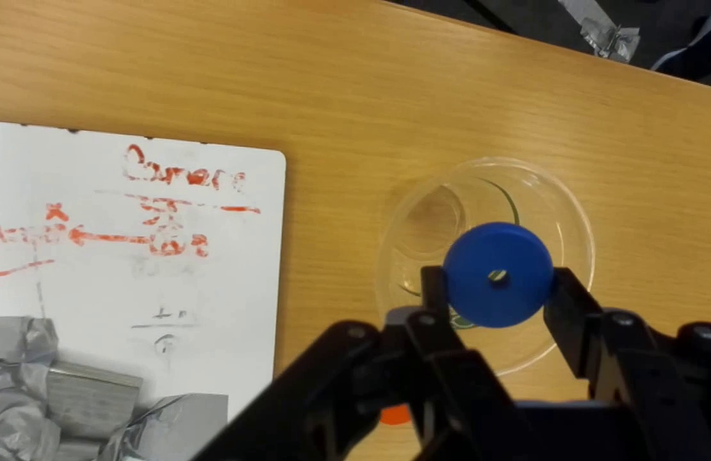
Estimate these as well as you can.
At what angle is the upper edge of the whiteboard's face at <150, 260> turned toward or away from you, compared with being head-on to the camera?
16 degrees toward
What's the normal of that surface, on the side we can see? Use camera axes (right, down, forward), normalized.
x=0.09, y=0.21, z=-0.97
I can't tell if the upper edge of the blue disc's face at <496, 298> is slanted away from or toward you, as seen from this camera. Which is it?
toward
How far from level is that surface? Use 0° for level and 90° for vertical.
14 degrees
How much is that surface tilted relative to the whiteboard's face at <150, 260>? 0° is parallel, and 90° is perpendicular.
14 degrees
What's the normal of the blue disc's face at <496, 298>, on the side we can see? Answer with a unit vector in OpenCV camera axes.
x=-0.16, y=0.25, z=-0.96
